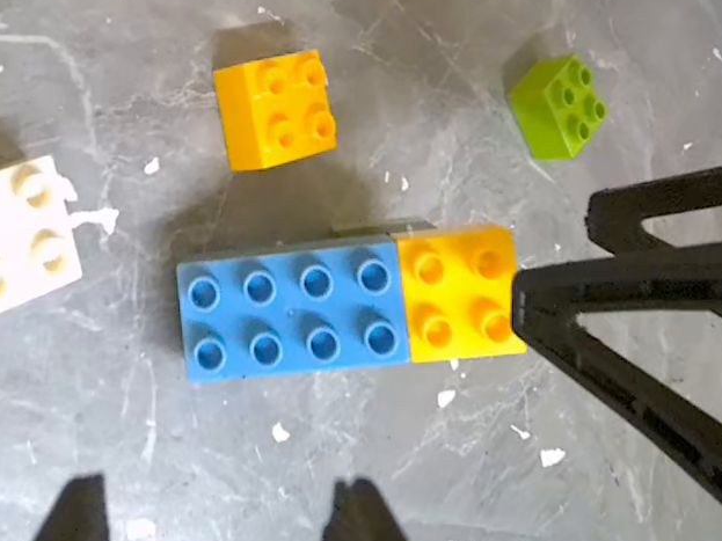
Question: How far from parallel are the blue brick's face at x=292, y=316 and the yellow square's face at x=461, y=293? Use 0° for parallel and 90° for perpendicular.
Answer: 18 degrees

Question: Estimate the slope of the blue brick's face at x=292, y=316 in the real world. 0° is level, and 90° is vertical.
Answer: 39 degrees

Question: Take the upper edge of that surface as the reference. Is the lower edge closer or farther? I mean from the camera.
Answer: farther

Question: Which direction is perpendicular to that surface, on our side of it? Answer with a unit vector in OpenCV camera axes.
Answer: x=0.09, y=0.12, z=-0.99

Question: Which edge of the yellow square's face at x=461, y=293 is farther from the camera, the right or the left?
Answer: the right edge

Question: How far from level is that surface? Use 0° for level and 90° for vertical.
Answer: 22 degrees

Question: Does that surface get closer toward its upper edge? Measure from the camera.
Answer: yes

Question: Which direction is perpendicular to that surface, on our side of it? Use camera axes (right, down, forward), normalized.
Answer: x=0.39, y=0.13, z=-0.91

